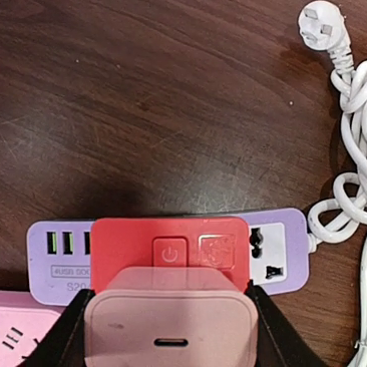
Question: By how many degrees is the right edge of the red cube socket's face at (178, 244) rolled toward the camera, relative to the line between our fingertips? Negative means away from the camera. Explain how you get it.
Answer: Normal (right, down, forward): [0.05, -0.21, -0.98]
Line between the fingertips: [1.00, -0.02, 0.05]
Result: -1

